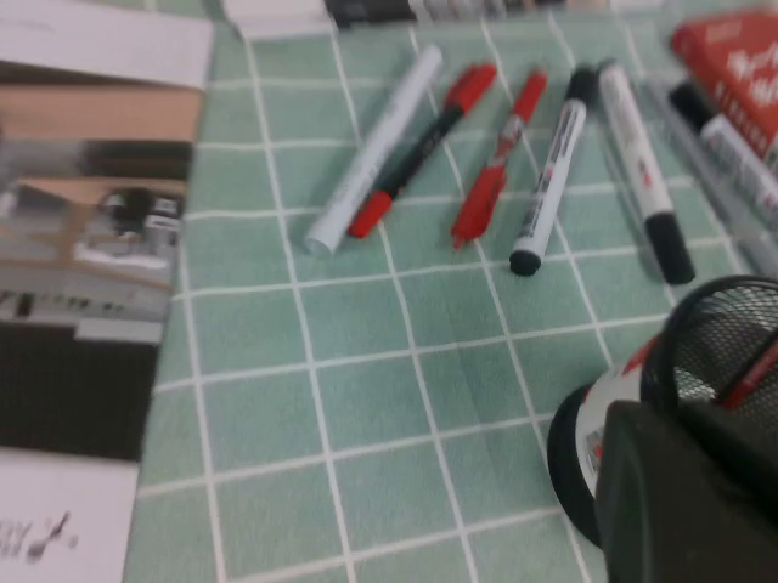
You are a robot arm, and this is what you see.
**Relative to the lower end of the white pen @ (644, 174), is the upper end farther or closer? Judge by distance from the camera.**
farther

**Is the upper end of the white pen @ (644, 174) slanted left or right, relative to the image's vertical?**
left

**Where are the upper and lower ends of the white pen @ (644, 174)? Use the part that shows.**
(606, 63) and (683, 283)

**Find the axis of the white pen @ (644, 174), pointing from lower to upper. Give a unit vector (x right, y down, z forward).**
x=-0.15, y=-0.89, z=0.42

